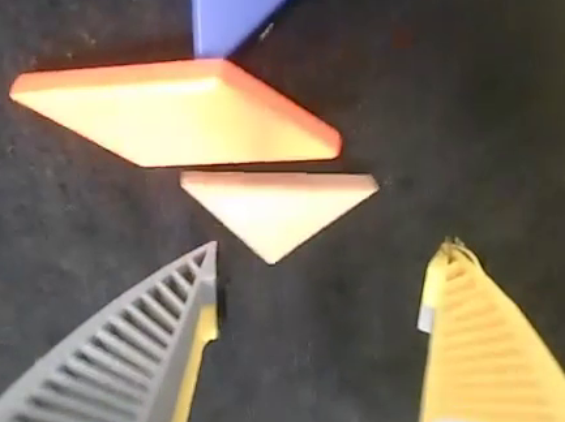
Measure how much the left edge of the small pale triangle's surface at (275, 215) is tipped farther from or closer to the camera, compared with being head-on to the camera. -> 3 deg closer to the camera
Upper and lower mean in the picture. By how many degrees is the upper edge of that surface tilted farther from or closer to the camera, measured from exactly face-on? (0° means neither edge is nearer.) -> 37 deg closer to the camera
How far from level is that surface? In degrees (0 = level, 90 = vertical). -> 6 deg
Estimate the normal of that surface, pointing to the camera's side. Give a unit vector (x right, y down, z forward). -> x=0.05, y=0.59, z=-0.80
